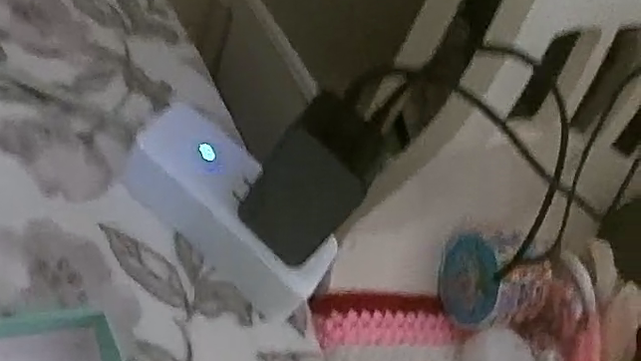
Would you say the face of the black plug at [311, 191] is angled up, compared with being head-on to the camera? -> no
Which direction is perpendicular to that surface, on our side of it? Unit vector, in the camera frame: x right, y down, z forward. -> (-0.37, 0.51, -0.77)
